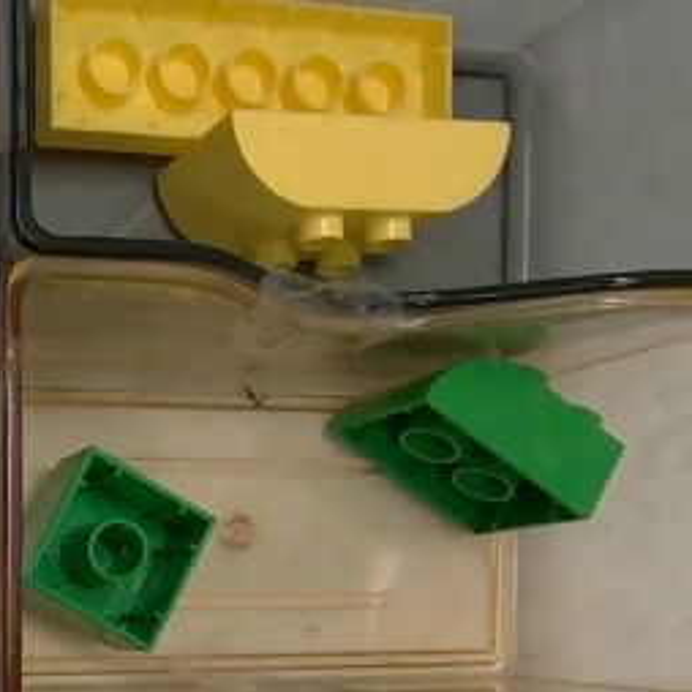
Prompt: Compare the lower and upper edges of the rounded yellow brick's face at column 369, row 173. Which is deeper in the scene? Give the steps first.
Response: Normal (right, down, forward): x=0.56, y=-0.25, z=-0.79
Result: The upper edge.

